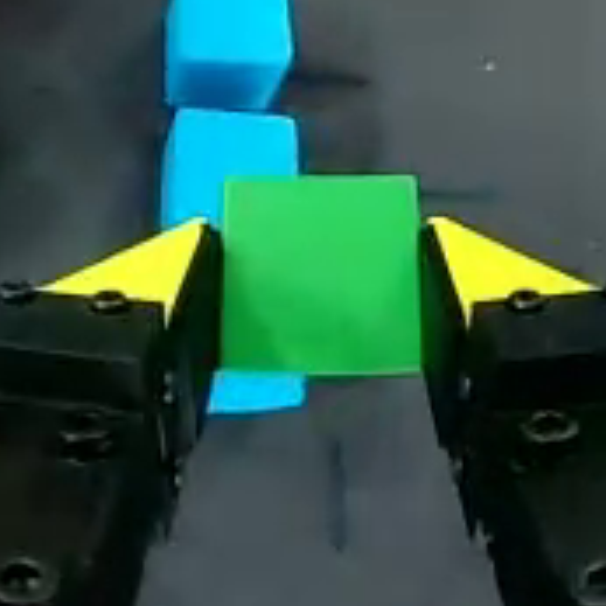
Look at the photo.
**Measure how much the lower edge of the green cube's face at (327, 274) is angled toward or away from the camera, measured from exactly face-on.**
6° toward

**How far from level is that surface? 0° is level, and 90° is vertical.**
16°

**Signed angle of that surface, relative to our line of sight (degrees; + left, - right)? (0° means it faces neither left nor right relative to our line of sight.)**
-3

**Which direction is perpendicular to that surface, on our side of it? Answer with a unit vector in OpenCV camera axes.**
x=0.01, y=-0.07, z=-1.00

